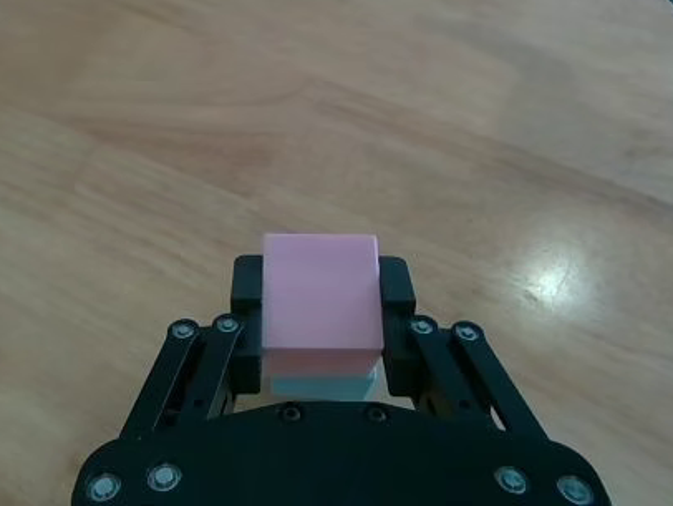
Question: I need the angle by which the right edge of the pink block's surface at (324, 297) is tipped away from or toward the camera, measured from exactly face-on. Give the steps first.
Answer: Normal (right, down, forward): x=0.05, y=-0.44, z=-0.90
Result: away by 2 degrees

